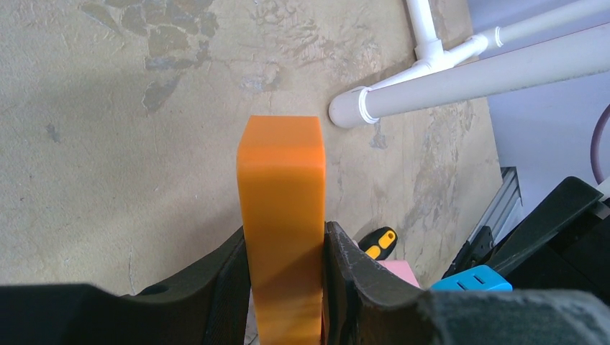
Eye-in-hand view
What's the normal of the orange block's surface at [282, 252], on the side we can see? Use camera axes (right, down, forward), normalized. [0.04, 0.50, -0.86]
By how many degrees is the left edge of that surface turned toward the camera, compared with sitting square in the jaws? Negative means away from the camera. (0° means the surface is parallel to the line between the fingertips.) 3
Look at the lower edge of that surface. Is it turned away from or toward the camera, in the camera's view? away
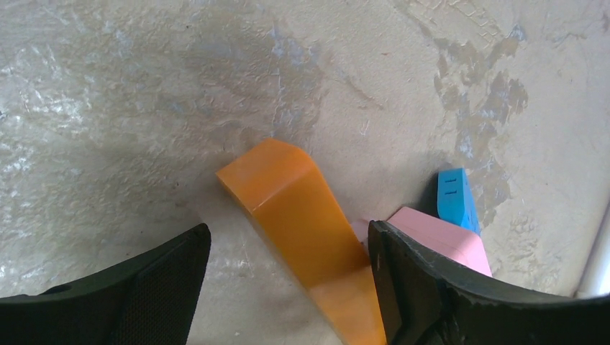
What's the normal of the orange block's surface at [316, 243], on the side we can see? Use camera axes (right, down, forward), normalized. [0.44, 0.26, -0.86]
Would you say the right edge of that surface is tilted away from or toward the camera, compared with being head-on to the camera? away
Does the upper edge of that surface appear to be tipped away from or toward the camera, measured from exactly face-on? toward
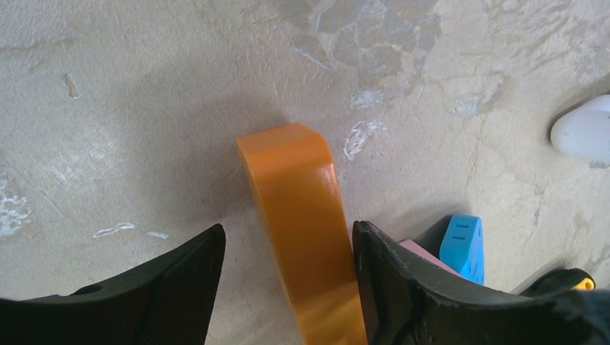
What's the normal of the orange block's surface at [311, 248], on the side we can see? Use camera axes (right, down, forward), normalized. [0.33, 0.24, -0.91]
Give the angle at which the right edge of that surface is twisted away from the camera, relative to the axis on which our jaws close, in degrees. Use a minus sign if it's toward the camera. 19
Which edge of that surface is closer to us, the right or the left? the left edge
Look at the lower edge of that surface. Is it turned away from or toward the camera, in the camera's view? away
